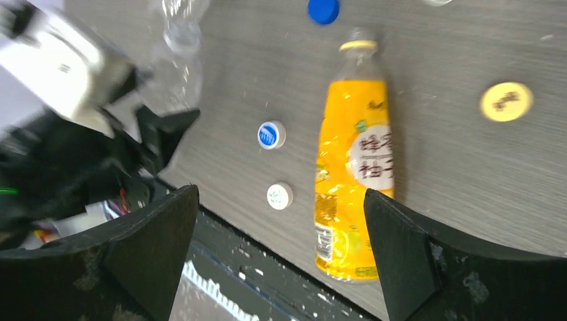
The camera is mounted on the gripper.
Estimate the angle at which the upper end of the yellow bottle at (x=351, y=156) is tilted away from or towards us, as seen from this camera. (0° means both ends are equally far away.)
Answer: 2° towards us
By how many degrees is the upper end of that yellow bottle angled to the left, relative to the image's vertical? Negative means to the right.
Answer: -8
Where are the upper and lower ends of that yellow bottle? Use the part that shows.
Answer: (x=368, y=28) and (x=334, y=278)
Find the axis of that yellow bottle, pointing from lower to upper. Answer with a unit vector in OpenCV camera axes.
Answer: [0.12, -0.99, -0.07]
